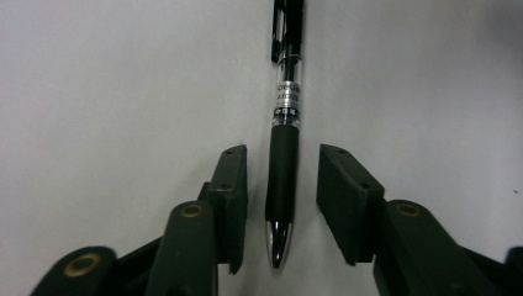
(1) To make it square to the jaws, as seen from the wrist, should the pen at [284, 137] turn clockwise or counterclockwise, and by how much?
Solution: Turn it 5 deg counterclockwise.
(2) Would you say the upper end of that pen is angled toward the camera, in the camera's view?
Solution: No.
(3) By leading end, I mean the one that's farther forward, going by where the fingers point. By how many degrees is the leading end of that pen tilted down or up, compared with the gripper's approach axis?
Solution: 52 deg up.
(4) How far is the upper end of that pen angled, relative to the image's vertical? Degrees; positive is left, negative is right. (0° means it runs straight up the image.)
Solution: -2
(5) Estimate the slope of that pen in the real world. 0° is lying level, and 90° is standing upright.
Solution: 1 deg.
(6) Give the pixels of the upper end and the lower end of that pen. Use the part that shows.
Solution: [289, 0] and [279, 268]
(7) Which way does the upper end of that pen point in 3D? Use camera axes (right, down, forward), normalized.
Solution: x=0.06, y=-0.93, z=0.35
